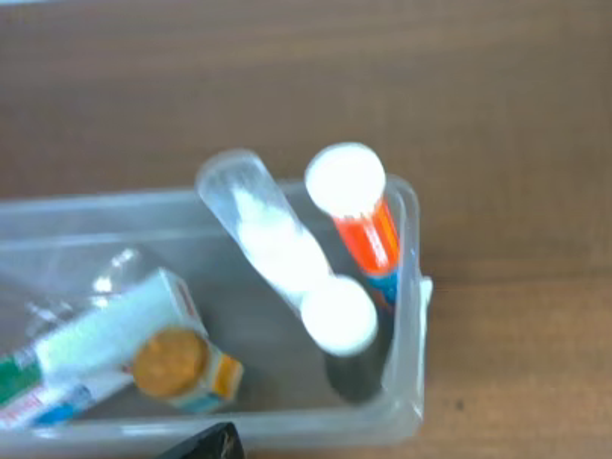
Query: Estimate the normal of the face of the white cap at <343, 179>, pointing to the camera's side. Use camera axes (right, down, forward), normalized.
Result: x=-0.31, y=-0.53, z=-0.79
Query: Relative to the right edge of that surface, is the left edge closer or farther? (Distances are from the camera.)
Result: farther
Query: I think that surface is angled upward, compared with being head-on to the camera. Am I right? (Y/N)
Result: Y
